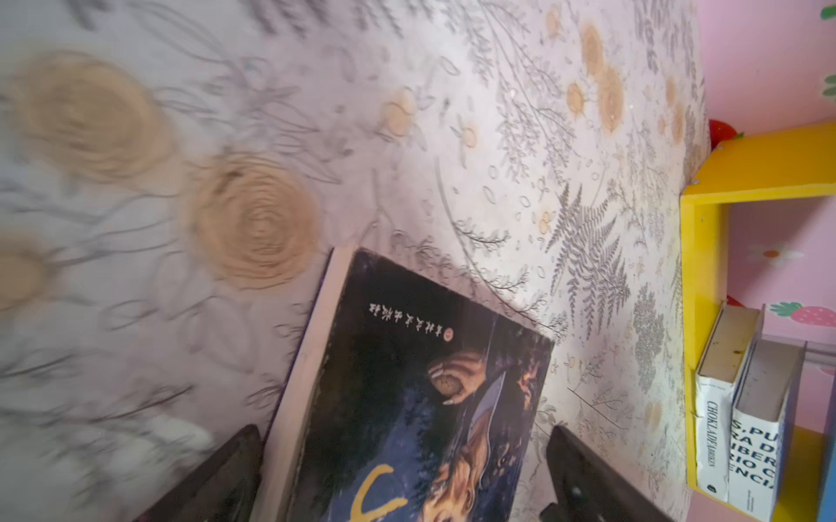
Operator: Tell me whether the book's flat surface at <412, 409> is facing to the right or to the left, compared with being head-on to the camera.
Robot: Right.
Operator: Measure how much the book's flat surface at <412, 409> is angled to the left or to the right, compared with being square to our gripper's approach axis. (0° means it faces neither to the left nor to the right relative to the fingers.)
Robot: Right by 38°.
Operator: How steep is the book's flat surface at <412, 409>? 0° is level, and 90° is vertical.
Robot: 2°.
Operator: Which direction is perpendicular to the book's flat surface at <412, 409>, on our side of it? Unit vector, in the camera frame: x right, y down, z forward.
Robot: [0.64, 0.05, -0.77]
